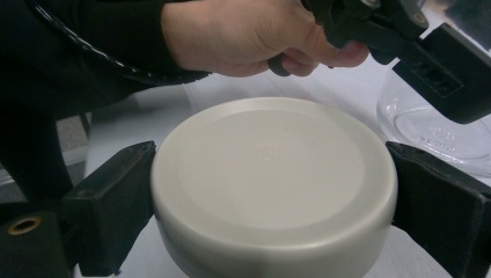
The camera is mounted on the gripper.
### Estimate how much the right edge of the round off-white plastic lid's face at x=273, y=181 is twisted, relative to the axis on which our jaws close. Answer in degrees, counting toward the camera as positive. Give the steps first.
Normal (right, down, forward): (-0.04, -0.74, -0.68)
Line between the fingertips: (1.00, 0.01, 0.01)
Result: 3

